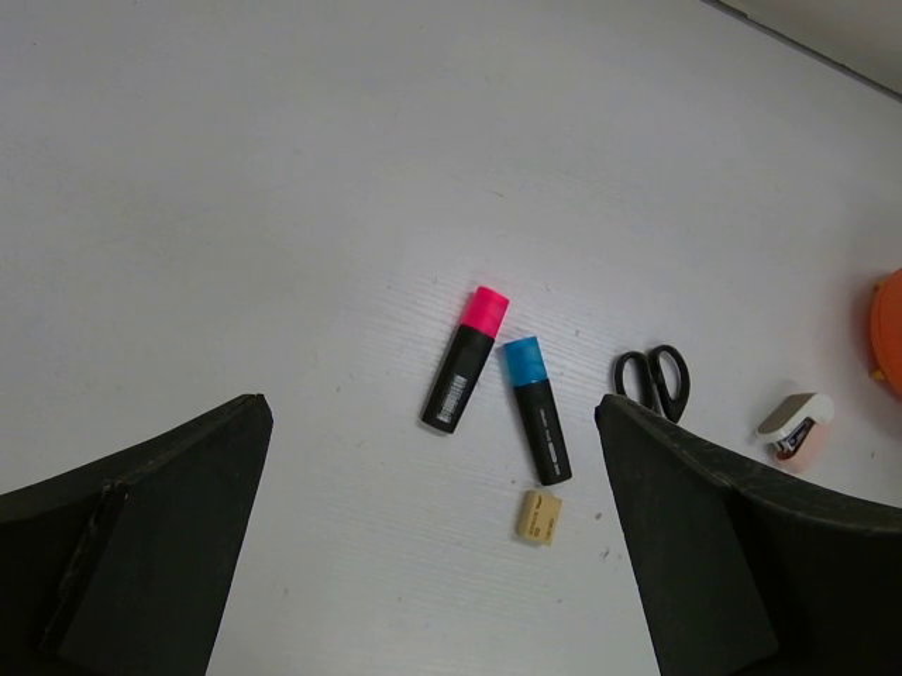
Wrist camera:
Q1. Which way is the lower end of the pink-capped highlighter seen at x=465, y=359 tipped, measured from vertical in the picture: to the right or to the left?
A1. to the left

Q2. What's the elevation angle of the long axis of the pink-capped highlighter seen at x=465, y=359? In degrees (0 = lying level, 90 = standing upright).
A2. 3°

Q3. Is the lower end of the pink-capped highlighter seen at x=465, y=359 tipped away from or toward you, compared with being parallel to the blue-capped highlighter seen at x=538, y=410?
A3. toward me

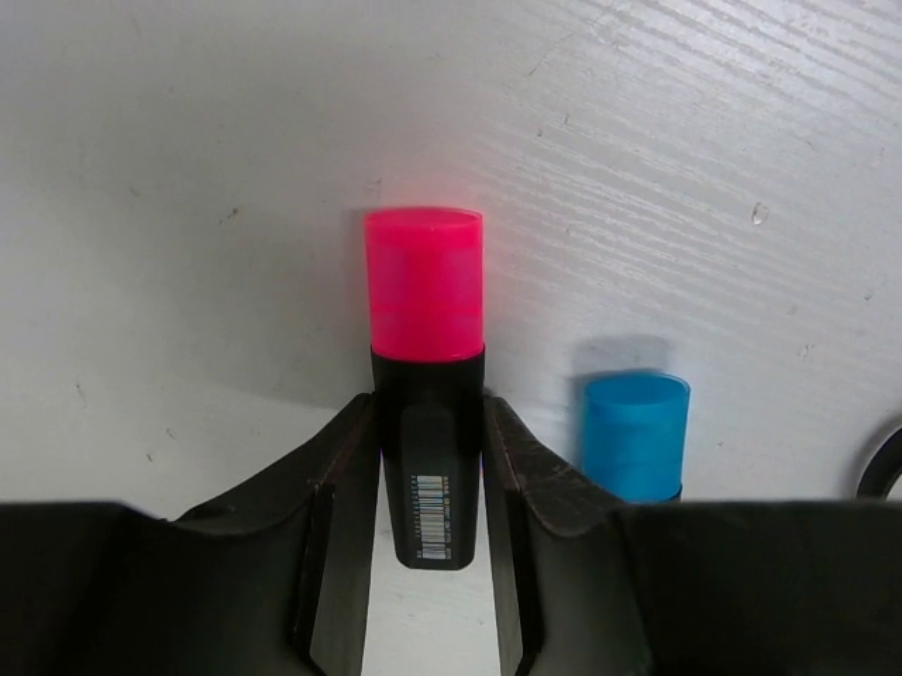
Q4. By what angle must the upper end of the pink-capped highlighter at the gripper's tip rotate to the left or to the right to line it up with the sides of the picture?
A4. turn it 3° to the right

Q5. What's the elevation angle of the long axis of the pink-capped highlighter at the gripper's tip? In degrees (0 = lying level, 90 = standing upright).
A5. 0°

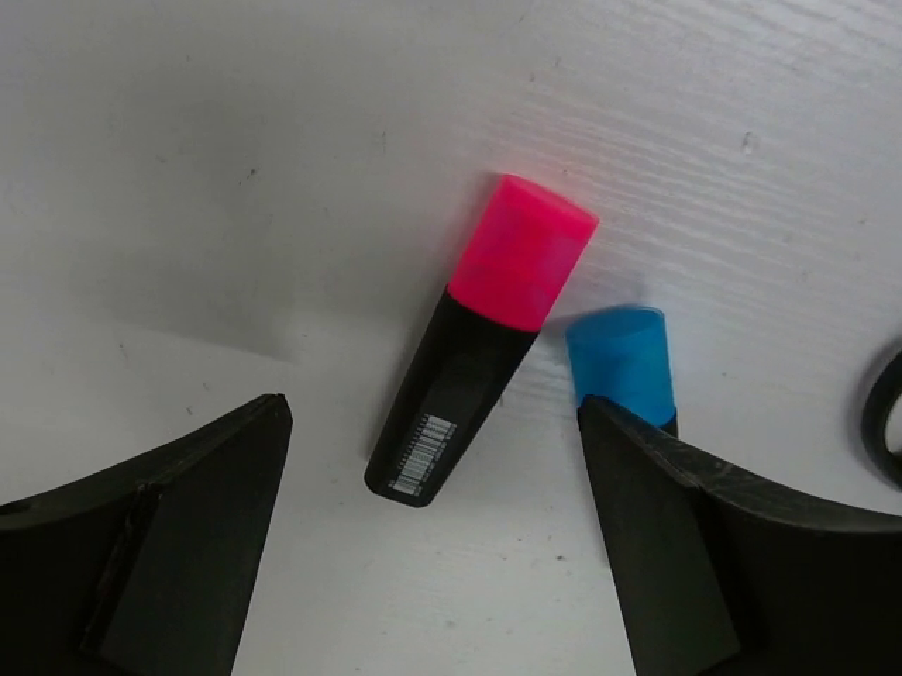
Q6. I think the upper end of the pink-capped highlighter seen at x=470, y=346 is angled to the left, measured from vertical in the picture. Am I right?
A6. nope

